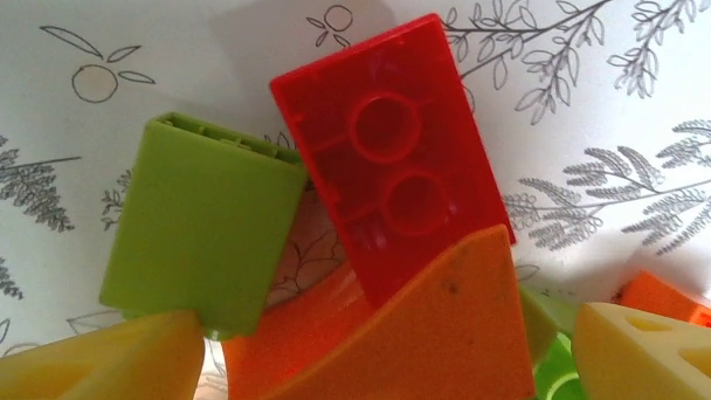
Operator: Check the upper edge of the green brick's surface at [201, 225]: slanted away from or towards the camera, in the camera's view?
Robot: towards
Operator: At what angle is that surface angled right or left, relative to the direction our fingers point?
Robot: 11 degrees right
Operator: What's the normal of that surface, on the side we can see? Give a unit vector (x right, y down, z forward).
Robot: [0.12, 0.31, -0.94]
